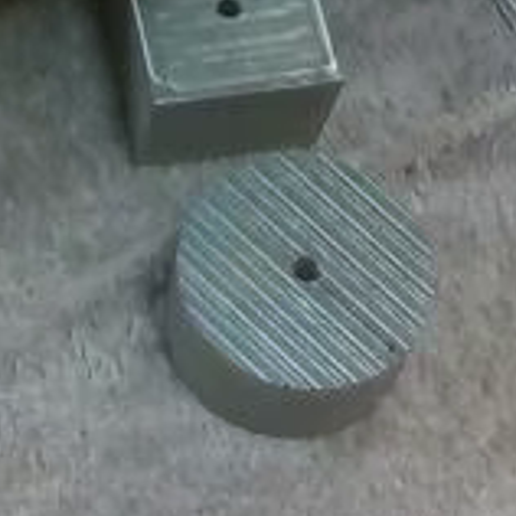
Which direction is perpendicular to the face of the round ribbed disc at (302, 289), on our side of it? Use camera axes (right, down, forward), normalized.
(0.14, -0.38, -0.92)

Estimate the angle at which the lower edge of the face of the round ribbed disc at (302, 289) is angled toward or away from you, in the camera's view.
22° toward me.

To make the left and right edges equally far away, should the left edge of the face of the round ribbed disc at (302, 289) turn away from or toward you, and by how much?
Turn it 10° away from me.

